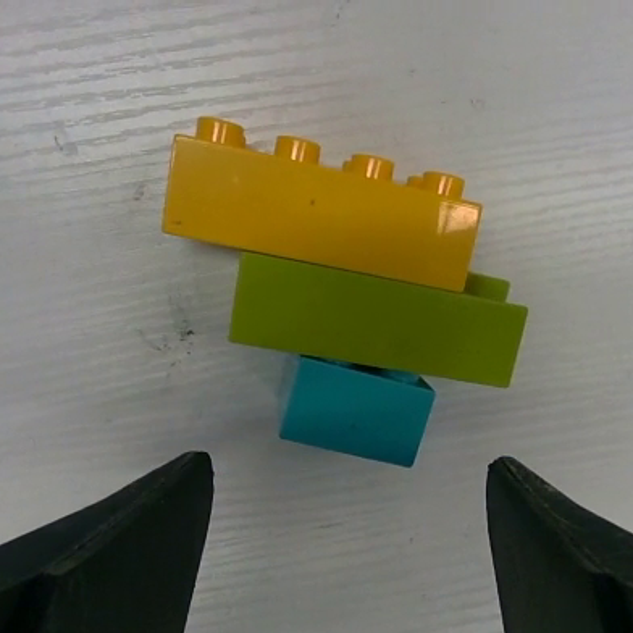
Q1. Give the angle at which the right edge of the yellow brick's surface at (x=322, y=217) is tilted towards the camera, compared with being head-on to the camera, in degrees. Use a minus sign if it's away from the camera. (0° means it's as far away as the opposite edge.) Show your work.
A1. Normal (right, down, forward): [0.12, 0.15, -0.98]
Result: -8

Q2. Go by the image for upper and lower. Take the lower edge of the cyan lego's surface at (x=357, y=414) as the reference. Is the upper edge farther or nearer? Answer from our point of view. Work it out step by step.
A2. Normal (right, down, forward): [0.04, 0.20, -0.98]
Result: Nearer.

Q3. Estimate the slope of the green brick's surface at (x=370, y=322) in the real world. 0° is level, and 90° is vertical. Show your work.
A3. Normal (right, down, forward): [0.09, 0.17, -0.98]
Up: [0.08, 0.14, -0.99]
Result: 2°.

